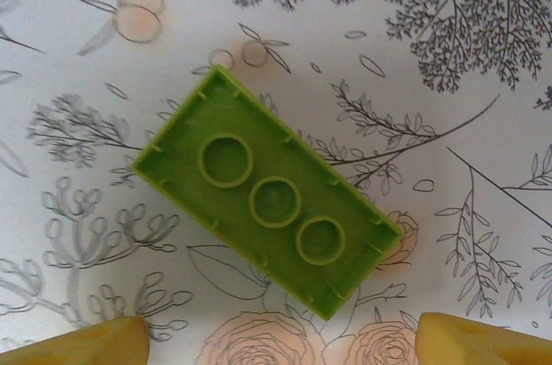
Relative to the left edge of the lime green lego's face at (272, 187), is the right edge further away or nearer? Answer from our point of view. Further away
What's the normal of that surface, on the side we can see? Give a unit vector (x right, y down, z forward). (0.15, 0.08, -0.99)
